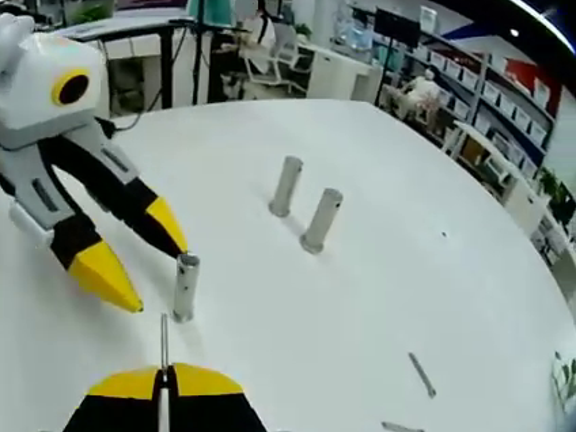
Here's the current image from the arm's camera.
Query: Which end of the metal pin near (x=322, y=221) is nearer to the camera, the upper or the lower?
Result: upper
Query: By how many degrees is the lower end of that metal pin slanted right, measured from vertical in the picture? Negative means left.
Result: -24
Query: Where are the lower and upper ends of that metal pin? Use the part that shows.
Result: (x=308, y=251) and (x=335, y=190)
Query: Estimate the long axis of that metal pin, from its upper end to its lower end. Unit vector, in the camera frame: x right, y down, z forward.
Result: x=-0.29, y=0.77, z=0.57
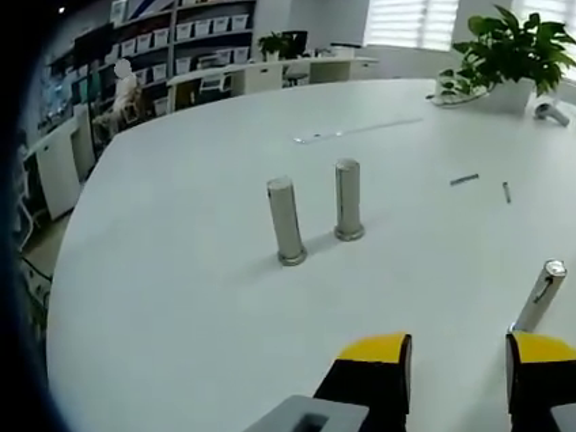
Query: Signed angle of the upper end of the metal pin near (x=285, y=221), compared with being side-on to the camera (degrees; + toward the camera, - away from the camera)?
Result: 32
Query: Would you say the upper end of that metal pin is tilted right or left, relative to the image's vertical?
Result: left
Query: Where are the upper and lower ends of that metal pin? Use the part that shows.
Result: (x=279, y=177) and (x=294, y=264)
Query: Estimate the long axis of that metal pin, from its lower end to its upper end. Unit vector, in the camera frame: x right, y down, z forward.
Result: x=-0.14, y=-0.85, z=-0.51
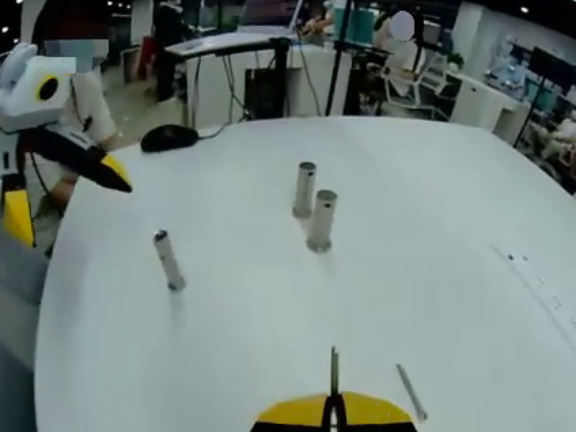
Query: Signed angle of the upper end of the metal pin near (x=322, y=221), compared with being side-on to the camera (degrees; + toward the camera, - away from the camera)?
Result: 38
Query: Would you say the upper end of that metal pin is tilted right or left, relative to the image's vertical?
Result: right
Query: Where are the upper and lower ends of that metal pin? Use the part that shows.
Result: (x=328, y=190) and (x=316, y=252)
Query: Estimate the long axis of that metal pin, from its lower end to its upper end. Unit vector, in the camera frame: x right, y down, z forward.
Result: x=0.07, y=-0.79, z=-0.61
